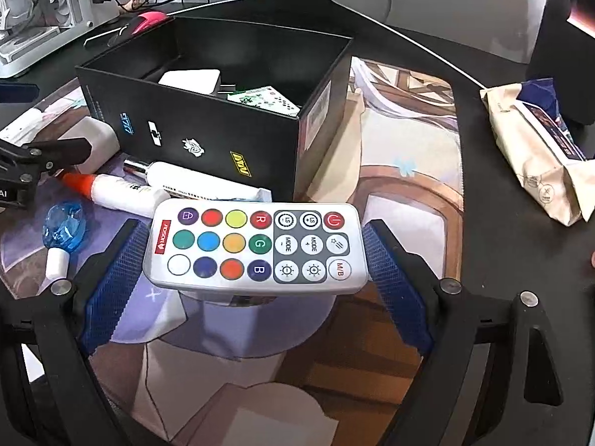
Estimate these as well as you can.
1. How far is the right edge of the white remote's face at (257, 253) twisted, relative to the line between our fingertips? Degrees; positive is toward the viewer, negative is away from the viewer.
0
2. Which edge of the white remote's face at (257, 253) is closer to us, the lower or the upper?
Lower
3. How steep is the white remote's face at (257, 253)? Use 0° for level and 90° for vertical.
5 degrees
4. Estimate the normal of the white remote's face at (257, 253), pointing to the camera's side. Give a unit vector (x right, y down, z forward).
x=0.11, y=-0.52, z=-0.85
